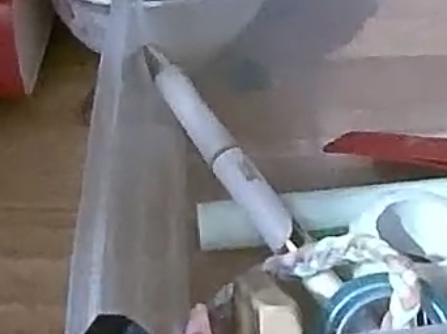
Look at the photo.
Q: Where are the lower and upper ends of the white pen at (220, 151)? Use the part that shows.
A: (294, 248) and (150, 52)
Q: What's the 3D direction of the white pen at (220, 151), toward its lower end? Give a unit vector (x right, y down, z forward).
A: [0.52, 0.71, -0.48]
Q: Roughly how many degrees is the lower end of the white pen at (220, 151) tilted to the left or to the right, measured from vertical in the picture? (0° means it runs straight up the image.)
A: 36 deg right
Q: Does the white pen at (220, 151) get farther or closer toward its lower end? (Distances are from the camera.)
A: Closer
